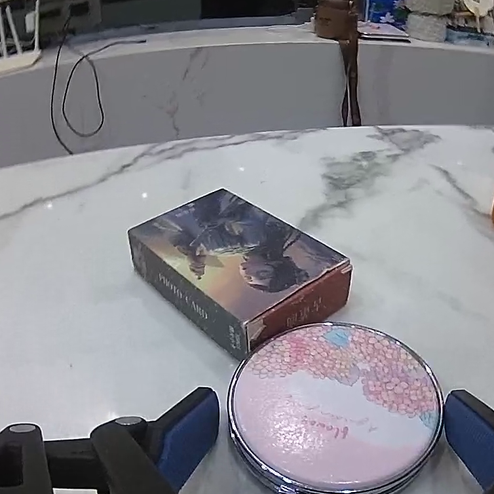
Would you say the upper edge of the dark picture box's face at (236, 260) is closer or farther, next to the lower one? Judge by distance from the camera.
farther
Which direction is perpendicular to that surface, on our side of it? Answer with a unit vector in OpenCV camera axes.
(-0.05, -0.83, -0.56)
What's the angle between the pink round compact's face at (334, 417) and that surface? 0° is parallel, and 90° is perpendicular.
5°
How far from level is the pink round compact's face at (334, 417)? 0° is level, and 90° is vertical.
5°
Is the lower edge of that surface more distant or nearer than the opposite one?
nearer
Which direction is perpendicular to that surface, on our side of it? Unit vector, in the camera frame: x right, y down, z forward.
(-0.12, -0.79, -0.60)
